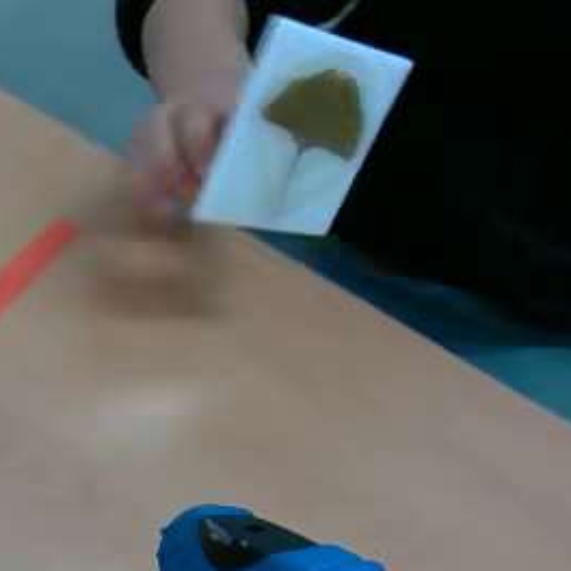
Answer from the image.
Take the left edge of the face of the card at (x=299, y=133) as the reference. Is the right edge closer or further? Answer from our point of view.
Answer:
further
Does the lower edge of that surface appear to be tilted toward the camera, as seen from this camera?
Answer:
no
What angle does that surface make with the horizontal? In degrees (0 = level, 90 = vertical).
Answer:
72 degrees
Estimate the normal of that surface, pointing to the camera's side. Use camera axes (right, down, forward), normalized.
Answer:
x=0.51, y=0.45, z=-0.73
